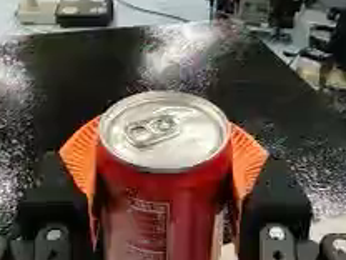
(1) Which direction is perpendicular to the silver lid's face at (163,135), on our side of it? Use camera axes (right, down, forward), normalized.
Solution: x=0.06, y=-0.78, z=-0.62
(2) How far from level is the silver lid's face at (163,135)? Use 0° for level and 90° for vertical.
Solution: 1 degree
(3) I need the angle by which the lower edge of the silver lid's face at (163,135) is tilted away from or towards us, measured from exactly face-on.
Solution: towards by 51 degrees
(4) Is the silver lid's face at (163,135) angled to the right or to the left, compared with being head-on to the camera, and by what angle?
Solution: right by 5 degrees
